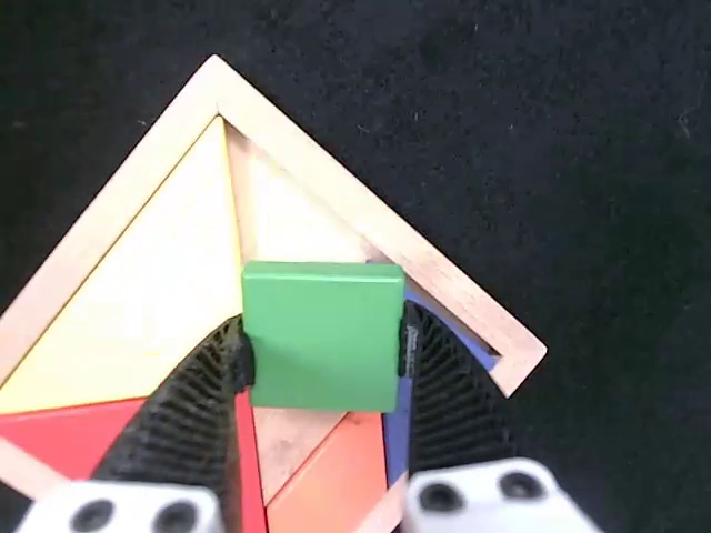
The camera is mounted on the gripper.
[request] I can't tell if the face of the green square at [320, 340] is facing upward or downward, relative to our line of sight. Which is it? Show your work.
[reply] Normal (right, down, forward): [-0.04, 0.30, -0.95]
Result: down
